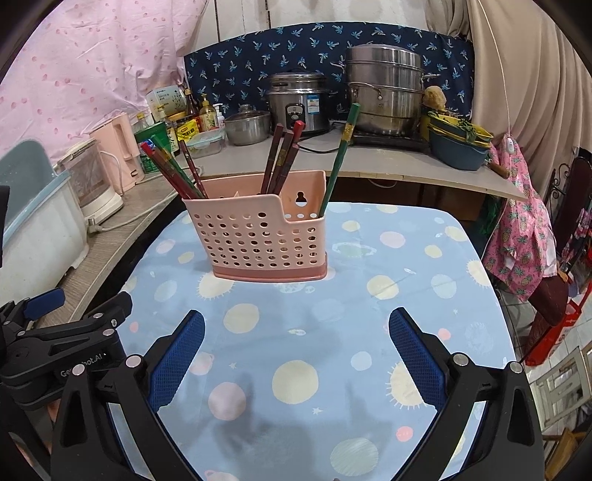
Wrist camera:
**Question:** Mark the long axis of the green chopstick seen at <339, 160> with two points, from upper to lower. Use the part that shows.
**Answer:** <357, 103> and <320, 218>

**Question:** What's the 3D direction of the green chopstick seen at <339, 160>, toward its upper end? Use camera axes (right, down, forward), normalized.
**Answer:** (0.17, -0.65, -0.74)

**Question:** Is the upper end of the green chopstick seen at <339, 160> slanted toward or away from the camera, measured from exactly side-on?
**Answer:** toward

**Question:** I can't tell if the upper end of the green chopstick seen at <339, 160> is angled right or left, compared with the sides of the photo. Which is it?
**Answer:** right

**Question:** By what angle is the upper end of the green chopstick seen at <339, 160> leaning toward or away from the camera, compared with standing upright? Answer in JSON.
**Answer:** {"direction": "toward", "degrees": 6}

